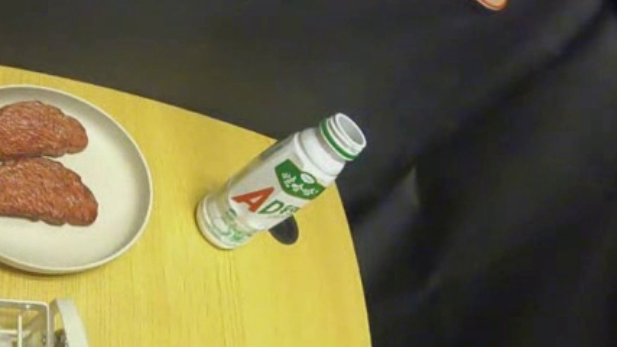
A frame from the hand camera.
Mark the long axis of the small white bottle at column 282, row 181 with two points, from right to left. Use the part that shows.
column 356, row 124 and column 204, row 237

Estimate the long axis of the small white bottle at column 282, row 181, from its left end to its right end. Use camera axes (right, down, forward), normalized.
[0.71, -0.57, -0.42]

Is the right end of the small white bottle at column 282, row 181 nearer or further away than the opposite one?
nearer

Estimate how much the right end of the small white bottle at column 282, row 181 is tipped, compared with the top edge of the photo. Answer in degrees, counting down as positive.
-37

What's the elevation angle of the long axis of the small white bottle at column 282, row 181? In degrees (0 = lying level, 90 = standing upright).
86°

